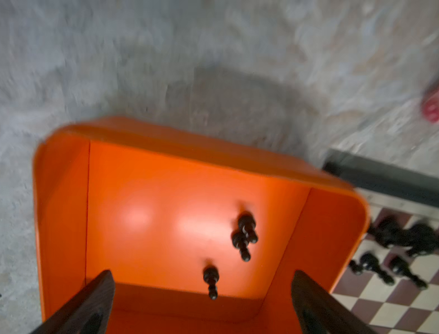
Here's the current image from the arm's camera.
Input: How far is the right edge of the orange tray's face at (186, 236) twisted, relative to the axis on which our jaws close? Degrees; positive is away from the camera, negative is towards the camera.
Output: 2
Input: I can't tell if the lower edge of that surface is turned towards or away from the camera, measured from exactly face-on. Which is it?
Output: away
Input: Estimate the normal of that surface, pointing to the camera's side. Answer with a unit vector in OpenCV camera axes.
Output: x=0.13, y=0.31, z=-0.94
